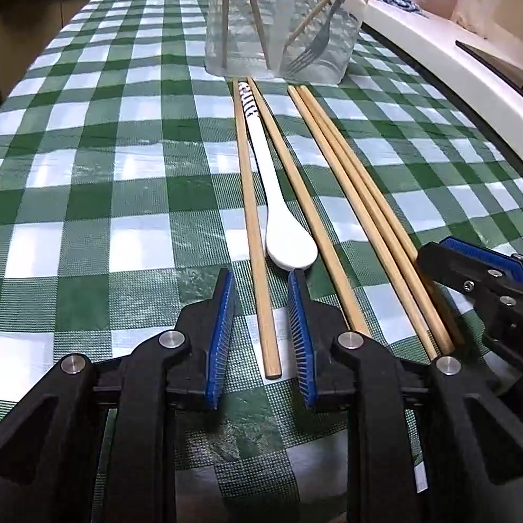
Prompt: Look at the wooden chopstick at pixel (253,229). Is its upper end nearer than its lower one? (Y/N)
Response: N

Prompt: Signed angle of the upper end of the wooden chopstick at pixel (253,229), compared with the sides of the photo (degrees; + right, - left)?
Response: -7

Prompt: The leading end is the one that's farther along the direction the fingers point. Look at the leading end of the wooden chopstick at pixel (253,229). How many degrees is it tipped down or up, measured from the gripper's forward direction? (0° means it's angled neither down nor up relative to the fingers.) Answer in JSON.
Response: {"direction": "up", "degrees": 32}

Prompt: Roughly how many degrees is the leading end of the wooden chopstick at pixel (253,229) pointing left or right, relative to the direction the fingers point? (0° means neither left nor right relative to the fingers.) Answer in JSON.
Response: {"direction": "left", "degrees": 8}

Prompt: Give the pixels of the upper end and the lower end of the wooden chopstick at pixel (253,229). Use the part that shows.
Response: (235,79) and (273,378)

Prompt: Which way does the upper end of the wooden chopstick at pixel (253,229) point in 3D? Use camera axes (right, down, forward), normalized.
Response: (-0.12, -0.85, 0.52)

